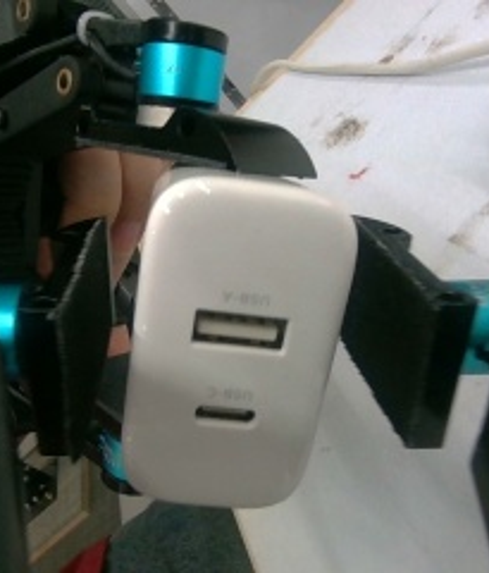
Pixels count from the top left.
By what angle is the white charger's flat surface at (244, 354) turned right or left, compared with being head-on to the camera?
Right by 8°.
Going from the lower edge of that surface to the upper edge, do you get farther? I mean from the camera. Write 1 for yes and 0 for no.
0
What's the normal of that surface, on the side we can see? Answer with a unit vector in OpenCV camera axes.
[0.13, 0.26, -0.96]
